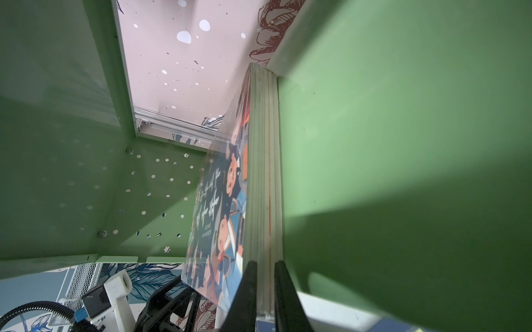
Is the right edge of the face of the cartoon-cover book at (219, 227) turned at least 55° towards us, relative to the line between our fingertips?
Yes.
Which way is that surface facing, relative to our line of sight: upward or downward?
Up.
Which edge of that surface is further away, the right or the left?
Left.
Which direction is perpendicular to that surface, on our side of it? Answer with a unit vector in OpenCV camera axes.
x=-0.89, y=-0.20, z=-0.41
